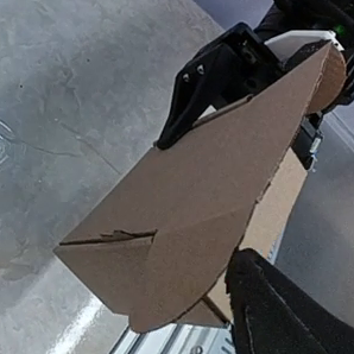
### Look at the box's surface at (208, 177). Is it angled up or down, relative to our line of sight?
Up.

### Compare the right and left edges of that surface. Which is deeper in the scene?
Left.

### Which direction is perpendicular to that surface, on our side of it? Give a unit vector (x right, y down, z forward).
x=-0.64, y=-0.71, z=-0.29

